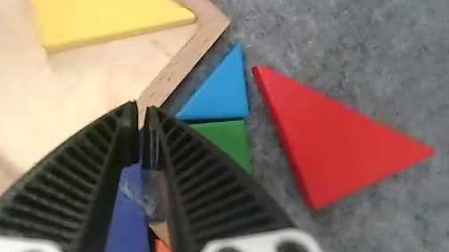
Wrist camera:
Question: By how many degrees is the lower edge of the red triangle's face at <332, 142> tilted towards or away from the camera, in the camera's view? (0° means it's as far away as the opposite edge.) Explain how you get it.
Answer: Normal (right, down, forward): (0.31, -0.08, -0.95)
Result: Towards the camera by 4 degrees

